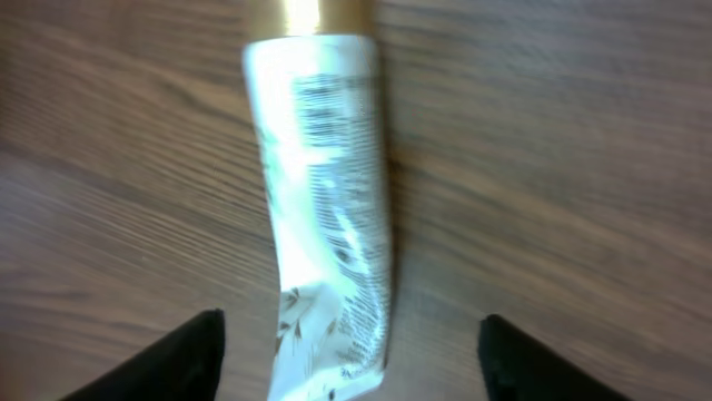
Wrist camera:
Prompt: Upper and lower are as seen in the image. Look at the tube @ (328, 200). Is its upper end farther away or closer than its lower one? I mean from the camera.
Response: Closer

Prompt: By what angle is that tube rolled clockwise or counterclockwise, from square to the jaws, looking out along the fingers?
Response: 1° counterclockwise

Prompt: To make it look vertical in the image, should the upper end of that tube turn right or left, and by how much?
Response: Turn it 3° right

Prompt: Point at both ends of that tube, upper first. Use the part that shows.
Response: (318, 0) and (338, 399)

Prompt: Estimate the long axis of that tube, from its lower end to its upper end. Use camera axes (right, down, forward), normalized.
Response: [-0.02, -0.93, -0.37]

